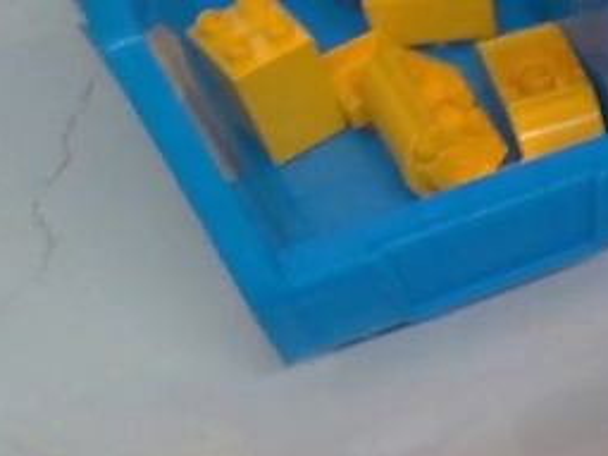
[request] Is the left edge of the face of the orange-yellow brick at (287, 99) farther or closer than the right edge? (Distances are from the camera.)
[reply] closer
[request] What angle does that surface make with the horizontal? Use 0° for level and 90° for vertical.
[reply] 87°
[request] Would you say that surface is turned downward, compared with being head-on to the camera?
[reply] yes
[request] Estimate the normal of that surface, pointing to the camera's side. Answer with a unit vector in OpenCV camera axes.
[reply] (0.40, 0.52, -0.75)
